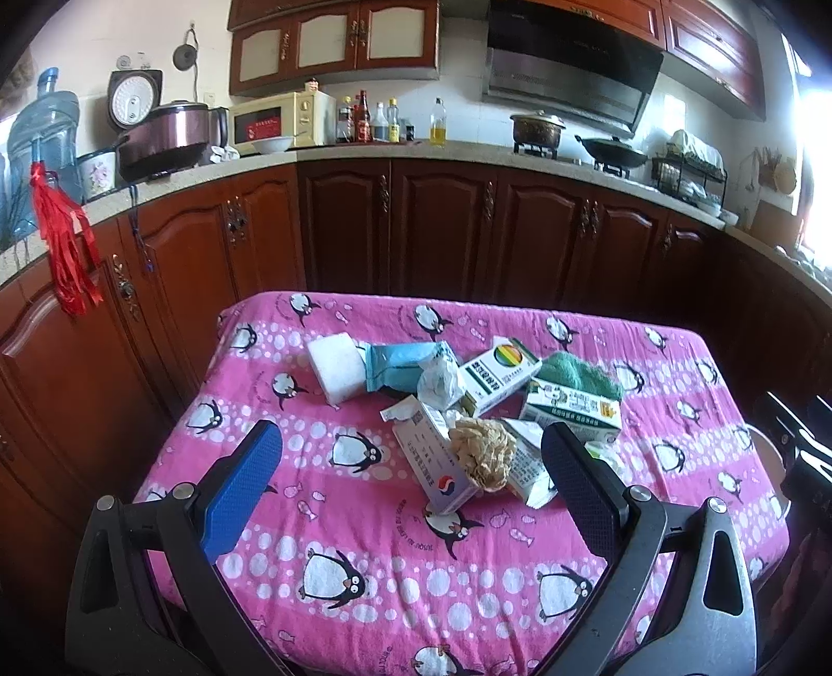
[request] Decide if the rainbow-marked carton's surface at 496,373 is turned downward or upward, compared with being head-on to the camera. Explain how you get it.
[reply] Normal (right, down, forward): x=0.02, y=-0.67, z=-0.75
Result: upward
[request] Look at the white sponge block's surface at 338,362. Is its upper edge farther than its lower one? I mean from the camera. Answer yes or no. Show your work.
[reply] Normal (right, down, forward): x=0.11, y=-0.73, z=-0.68
Result: yes
